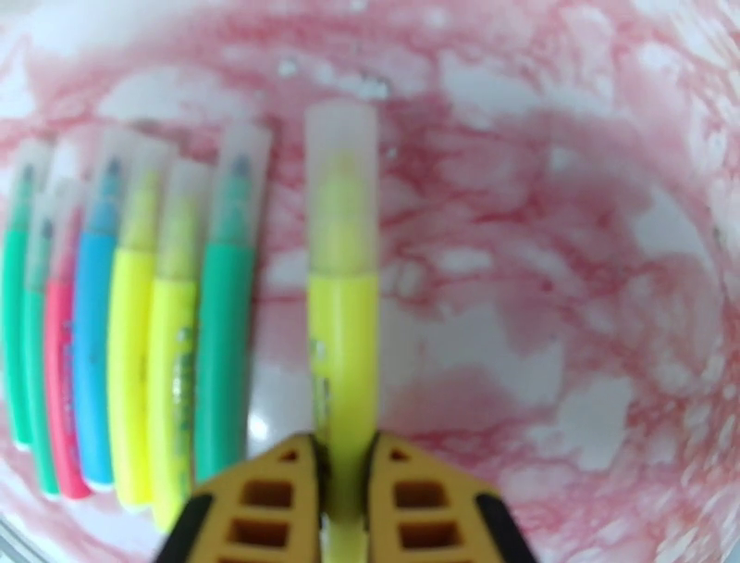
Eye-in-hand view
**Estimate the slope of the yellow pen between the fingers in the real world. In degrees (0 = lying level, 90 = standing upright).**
0°

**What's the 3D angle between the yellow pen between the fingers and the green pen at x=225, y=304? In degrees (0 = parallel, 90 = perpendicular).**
7°

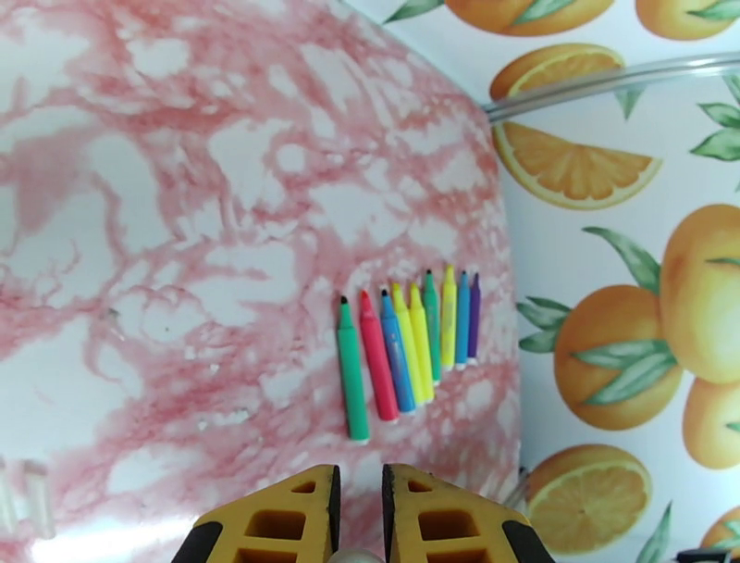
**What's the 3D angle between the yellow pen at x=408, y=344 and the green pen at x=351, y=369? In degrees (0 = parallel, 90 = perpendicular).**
8°

